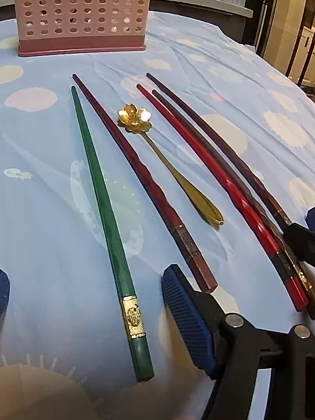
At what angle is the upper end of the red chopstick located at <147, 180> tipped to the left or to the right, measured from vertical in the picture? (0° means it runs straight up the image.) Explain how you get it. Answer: Ends: upper <73, 74>; lower <211, 291>
Result: Left by 32°
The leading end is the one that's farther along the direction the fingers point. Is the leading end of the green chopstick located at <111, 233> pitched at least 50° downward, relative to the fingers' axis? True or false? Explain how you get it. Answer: Ends: upper <72, 86>; lower <146, 380>
Axis, lower to upper (right, down, forward): x=-0.32, y=-0.79, z=0.52
Fingers: x=-0.28, y=-0.30, z=0.91
Result: False
